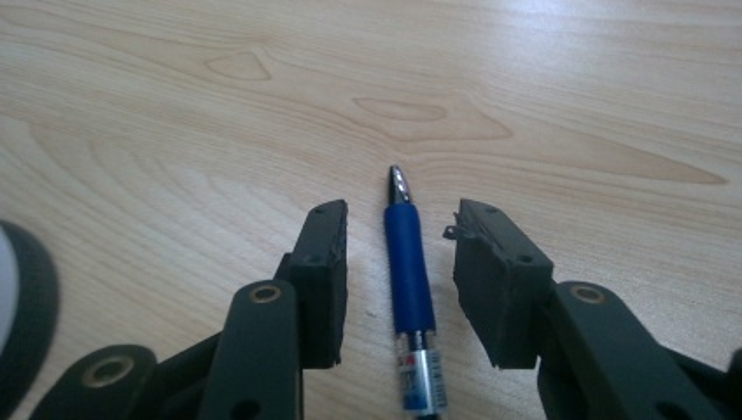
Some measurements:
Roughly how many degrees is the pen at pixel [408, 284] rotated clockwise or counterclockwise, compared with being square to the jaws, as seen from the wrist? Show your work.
Ends: upper [395, 165]; lower [423, 419]
Axis, lower to upper (right, down, forward): (-0.07, -0.90, 0.43)
Fingers: (-0.01, -0.31, 0.95)
Result: 6 degrees counterclockwise
